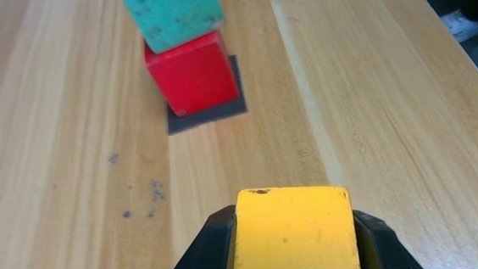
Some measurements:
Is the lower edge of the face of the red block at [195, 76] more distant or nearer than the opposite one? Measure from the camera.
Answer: more distant
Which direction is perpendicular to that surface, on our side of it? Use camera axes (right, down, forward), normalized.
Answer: (0.17, 0.71, -0.69)
